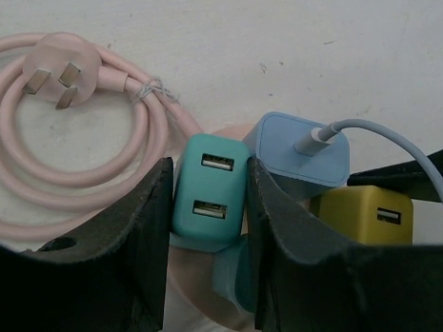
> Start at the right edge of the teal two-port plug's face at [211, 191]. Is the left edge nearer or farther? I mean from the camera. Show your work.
Normal (right, down, forward): x=0.20, y=-0.19, z=-0.96
Result: nearer
